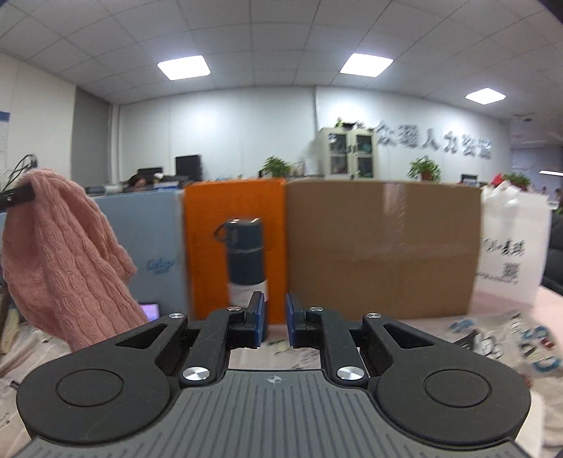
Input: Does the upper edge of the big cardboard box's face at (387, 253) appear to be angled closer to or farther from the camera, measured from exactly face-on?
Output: Closer to the camera
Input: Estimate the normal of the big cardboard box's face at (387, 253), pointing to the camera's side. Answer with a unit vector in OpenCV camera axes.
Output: x=-0.15, y=0.17, z=-0.97
